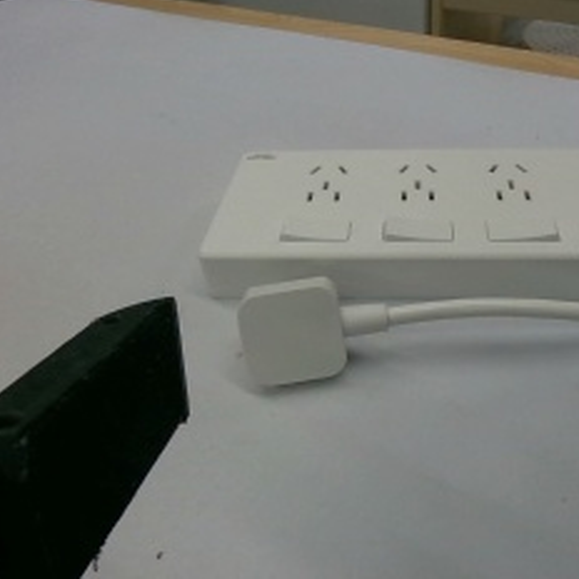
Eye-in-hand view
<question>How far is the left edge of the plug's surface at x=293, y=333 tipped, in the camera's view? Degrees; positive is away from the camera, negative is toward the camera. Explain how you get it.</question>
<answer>Normal (right, down, forward): [-0.09, 0.32, -0.94]
Result: 5</answer>
